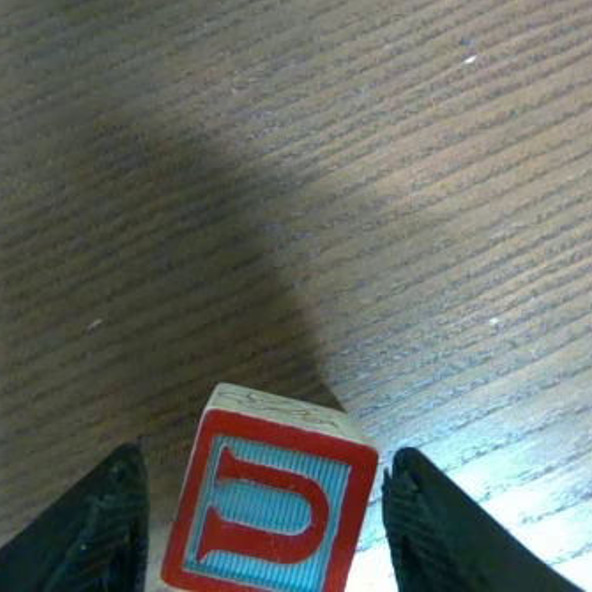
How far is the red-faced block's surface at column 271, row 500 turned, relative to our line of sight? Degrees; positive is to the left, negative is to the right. -2
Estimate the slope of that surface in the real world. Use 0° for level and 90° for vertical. 2°.
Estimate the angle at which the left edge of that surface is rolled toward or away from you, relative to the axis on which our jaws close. 2° toward.
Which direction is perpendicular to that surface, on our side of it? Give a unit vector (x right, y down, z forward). (0.08, -0.05, -1.00)
